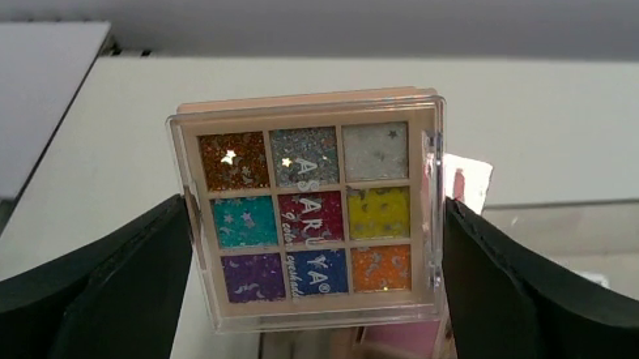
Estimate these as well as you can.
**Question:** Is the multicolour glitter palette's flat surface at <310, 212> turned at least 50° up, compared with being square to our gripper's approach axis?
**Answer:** no

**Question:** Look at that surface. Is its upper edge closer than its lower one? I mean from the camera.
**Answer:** yes

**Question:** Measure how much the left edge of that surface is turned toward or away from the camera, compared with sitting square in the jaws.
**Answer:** toward the camera by 3°

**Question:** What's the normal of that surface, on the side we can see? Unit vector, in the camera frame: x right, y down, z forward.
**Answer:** x=0.01, y=0.35, z=-0.94

